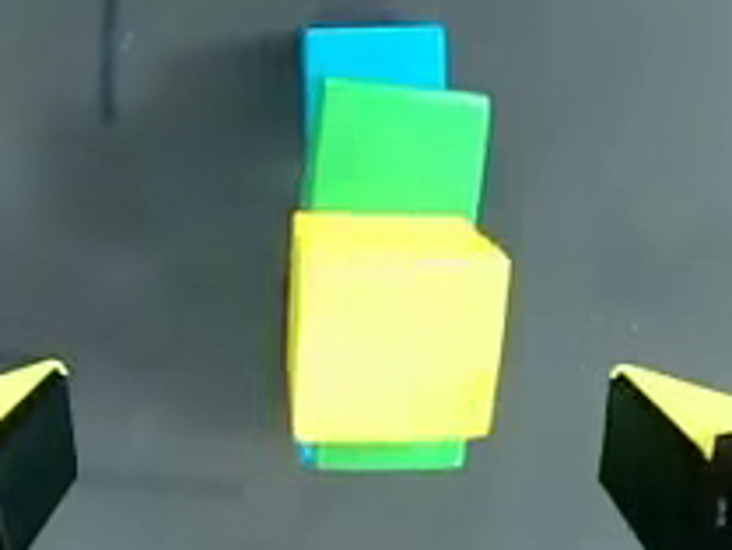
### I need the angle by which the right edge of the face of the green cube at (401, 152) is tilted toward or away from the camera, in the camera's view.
away by 10°

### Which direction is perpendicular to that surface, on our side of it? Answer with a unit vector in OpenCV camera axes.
[0.13, 0.27, -0.95]

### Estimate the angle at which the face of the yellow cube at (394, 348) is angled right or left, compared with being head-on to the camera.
right by 11°

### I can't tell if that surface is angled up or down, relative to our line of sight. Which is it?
down

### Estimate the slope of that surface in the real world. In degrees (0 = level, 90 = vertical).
1°

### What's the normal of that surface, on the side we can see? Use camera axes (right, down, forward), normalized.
[0.14, 0.28, -0.95]

